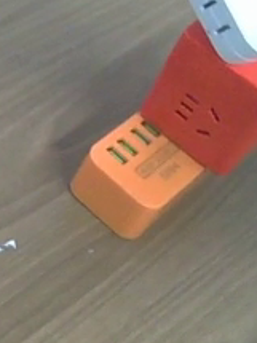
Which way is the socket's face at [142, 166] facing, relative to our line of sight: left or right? right
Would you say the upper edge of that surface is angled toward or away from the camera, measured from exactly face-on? away
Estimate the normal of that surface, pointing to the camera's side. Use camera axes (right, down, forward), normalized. [0.36, -0.59, -0.72]
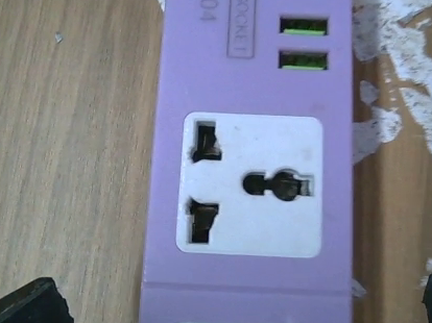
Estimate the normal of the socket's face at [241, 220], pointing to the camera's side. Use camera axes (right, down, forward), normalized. [-0.07, -0.16, -0.98]
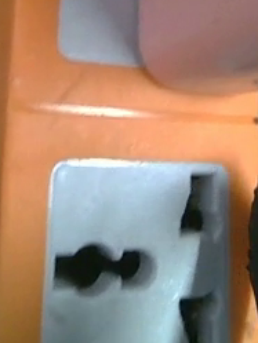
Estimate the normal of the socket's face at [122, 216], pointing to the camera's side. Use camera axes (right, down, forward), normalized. [0.42, 0.08, -0.90]
